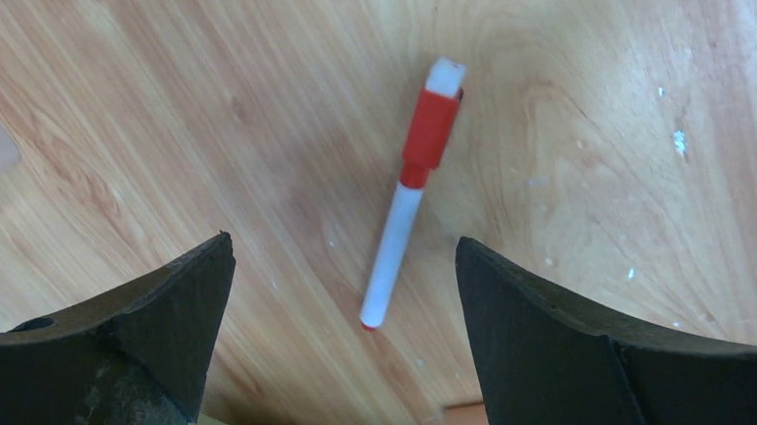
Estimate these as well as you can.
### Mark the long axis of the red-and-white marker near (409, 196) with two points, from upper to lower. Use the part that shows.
(450, 59) and (368, 330)

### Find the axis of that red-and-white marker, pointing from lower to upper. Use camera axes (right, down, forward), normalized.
[0.20, -0.77, -0.61]

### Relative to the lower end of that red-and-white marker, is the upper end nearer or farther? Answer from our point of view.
nearer

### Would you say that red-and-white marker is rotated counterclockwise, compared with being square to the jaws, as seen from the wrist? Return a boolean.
false

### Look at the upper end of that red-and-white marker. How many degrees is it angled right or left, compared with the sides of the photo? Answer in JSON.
{"direction": "right", "degrees": 17}

